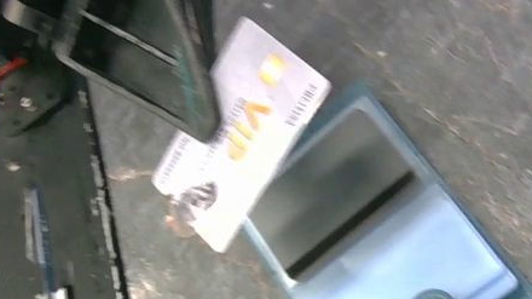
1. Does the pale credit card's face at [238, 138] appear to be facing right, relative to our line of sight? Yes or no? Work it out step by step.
Normal (right, down, forward): [-0.57, -0.20, -0.80]
Result: no
